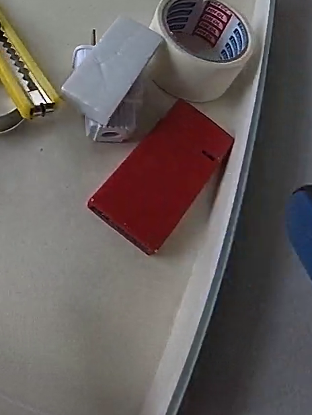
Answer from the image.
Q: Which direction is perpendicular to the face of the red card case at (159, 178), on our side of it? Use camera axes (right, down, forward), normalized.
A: x=0.29, y=-0.28, z=-0.92
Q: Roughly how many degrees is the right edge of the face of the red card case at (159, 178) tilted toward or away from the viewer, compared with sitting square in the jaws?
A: 11° away from the viewer
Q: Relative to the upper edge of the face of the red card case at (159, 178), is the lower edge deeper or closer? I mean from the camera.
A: Closer
